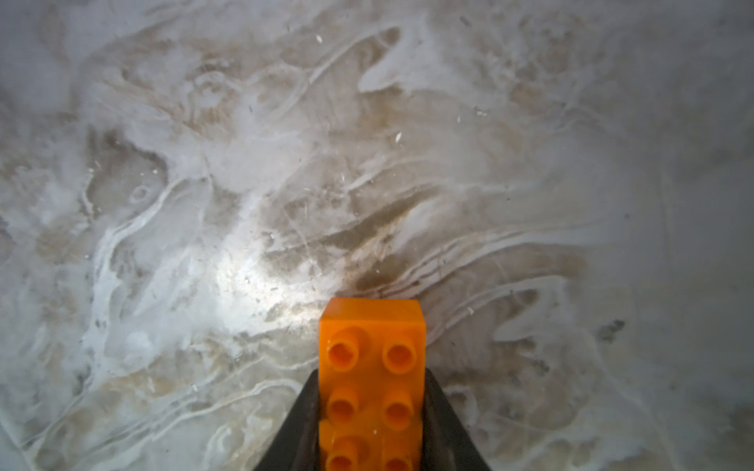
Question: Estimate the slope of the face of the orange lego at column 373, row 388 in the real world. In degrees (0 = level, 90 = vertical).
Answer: 5°

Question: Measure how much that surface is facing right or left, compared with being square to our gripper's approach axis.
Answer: left by 3°

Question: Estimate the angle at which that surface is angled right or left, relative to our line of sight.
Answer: left by 2°

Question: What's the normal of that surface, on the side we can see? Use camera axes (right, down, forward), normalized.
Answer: [-0.01, 0.06, -1.00]

